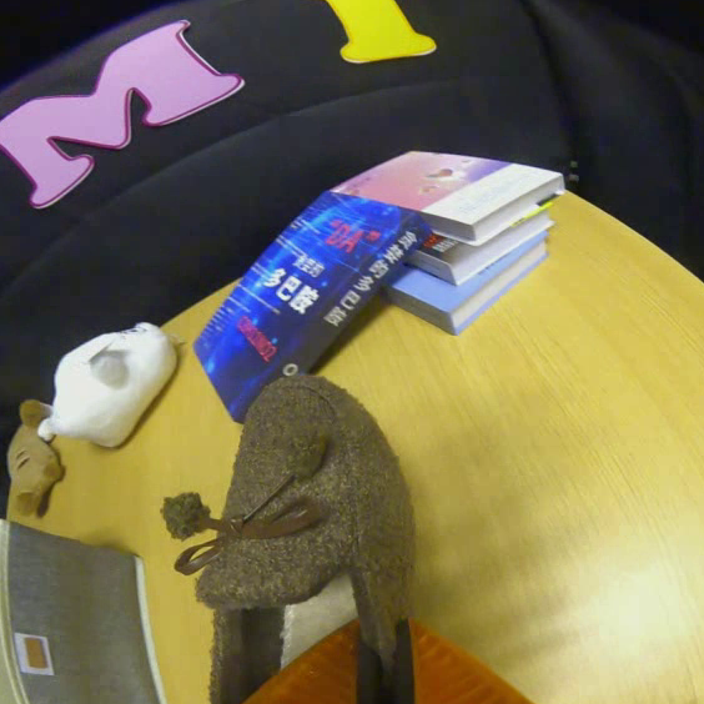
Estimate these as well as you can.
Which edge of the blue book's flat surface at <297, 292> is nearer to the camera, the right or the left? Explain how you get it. Normal (right, down, forward): (-0.58, -0.42, -0.70)
Result: Right
